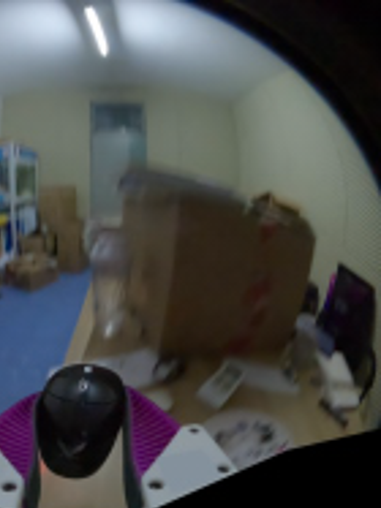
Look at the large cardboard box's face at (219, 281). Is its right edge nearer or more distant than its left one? more distant
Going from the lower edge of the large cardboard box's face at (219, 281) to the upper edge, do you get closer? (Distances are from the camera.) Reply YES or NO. YES
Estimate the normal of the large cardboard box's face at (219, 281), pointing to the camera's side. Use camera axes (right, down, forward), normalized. [0.37, 0.26, -0.89]
